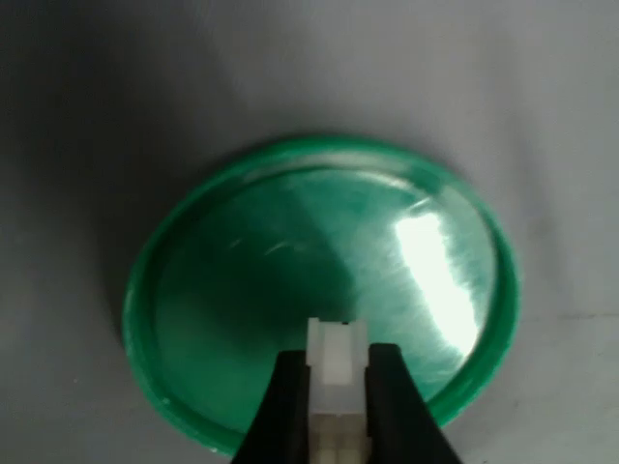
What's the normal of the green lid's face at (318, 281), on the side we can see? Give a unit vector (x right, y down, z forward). (0.07, 0.48, -0.88)
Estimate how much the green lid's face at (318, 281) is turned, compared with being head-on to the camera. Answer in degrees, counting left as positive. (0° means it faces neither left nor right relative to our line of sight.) -6
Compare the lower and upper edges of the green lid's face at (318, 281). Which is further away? lower
